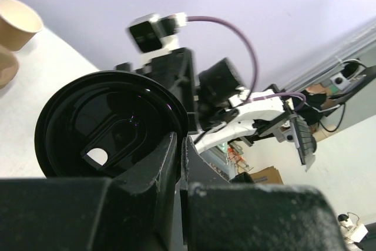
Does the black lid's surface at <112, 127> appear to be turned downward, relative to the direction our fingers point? no
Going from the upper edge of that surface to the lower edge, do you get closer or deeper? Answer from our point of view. deeper
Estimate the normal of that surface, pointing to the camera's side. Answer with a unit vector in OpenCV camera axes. x=0.23, y=0.29, z=-0.93
